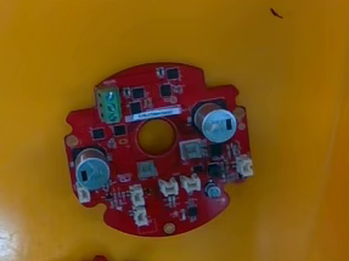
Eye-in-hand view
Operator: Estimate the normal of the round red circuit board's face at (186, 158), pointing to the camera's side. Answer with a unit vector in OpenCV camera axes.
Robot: (0.23, 0.27, -0.93)
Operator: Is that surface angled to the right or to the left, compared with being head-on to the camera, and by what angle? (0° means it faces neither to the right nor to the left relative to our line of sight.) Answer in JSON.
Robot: {"direction": "right", "degrees": 15}
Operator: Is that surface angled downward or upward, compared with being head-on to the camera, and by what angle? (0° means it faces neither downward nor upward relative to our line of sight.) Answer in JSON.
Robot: {"direction": "down", "degrees": 20}
